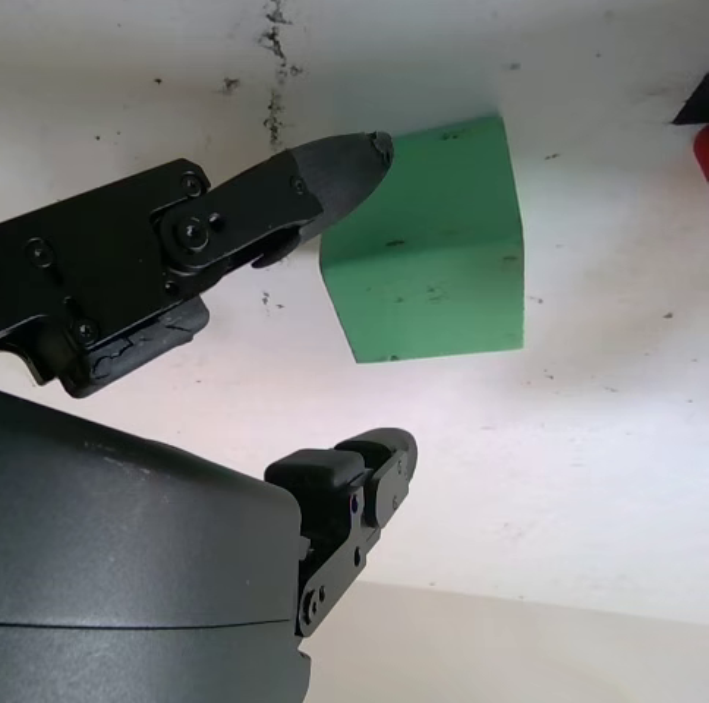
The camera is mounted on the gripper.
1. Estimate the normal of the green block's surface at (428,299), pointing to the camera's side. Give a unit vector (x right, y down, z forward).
x=-0.07, y=0.80, z=-0.60
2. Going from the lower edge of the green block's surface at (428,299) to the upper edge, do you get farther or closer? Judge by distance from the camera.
closer
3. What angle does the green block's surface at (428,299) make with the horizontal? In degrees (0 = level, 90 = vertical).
4 degrees
